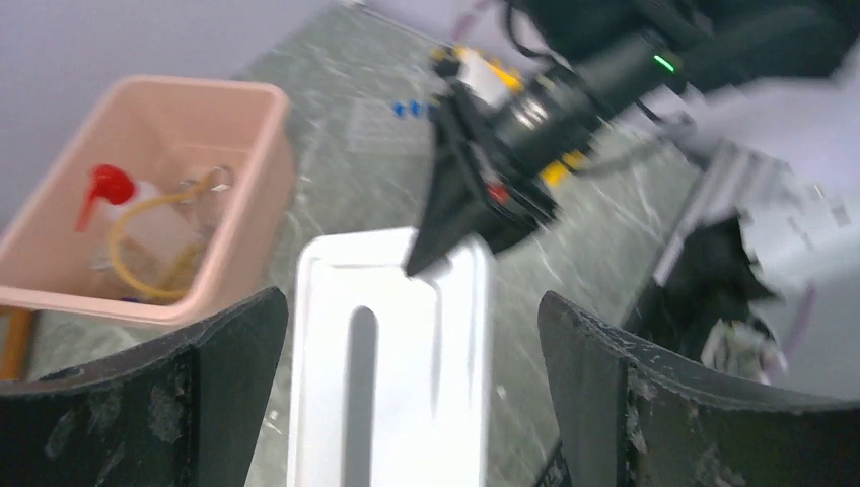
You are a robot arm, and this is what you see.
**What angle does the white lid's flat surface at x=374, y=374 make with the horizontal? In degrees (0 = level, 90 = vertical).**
35°

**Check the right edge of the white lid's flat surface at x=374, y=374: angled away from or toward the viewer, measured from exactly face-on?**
toward

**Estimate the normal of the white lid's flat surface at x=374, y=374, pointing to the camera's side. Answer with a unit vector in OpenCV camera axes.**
x=-0.51, y=-0.18, z=-0.84

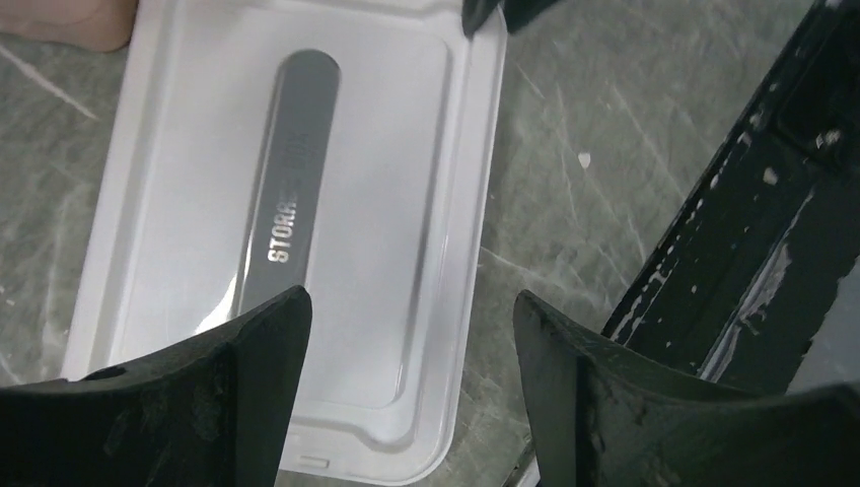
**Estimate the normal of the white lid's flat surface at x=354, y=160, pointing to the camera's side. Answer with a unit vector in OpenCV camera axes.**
x=-0.02, y=-0.01, z=-1.00

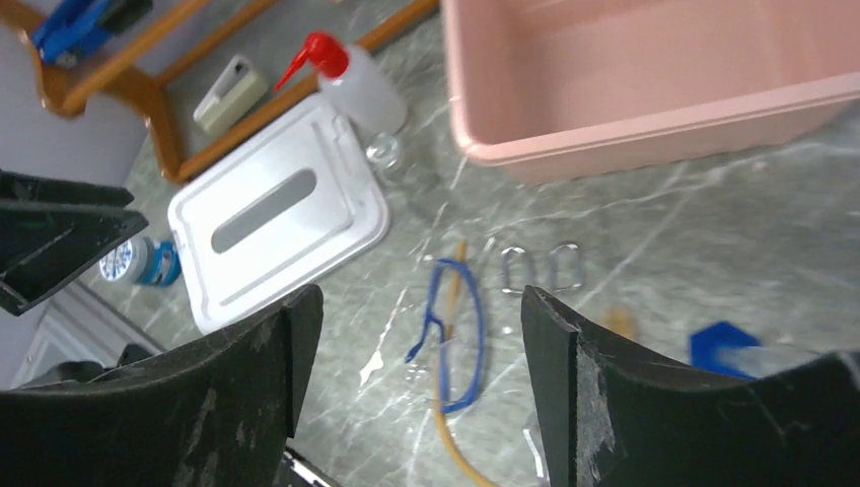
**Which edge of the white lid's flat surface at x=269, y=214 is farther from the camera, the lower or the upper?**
upper

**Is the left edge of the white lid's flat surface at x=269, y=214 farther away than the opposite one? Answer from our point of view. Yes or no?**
yes

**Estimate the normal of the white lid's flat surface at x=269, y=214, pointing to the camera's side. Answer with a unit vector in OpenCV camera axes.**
x=-0.35, y=-0.17, z=-0.92

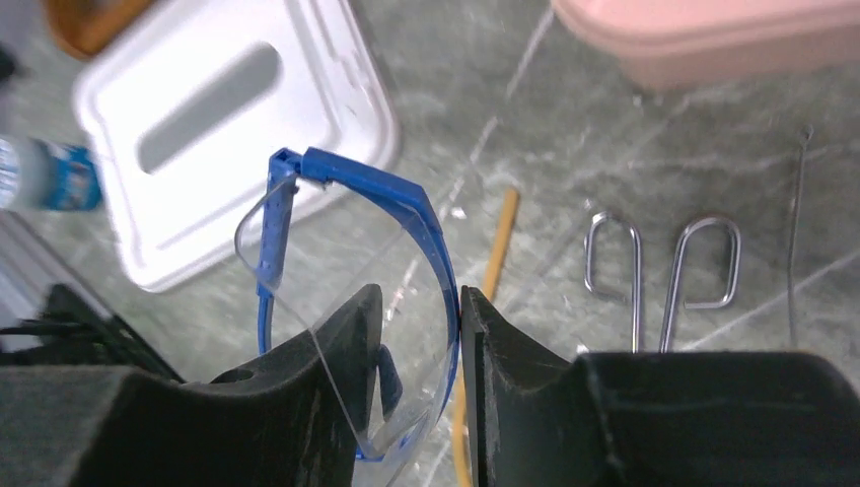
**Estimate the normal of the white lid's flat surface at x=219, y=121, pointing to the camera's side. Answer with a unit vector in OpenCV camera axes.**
x=-0.39, y=0.06, z=-0.92

